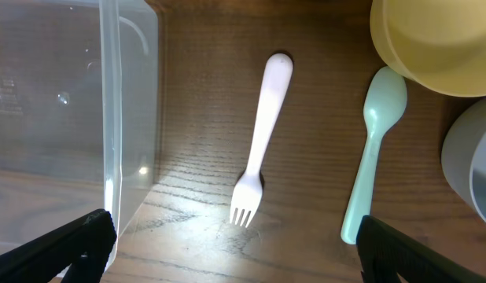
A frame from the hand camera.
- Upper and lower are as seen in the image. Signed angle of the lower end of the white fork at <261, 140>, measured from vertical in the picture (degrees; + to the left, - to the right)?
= 14
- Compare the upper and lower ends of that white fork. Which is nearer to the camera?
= The upper end.
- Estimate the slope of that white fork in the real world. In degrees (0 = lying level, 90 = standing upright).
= 1°.
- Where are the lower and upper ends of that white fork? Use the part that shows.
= <239, 225> and <283, 54>
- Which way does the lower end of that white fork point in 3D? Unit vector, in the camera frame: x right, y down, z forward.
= (-0.23, 0.95, 0.22)
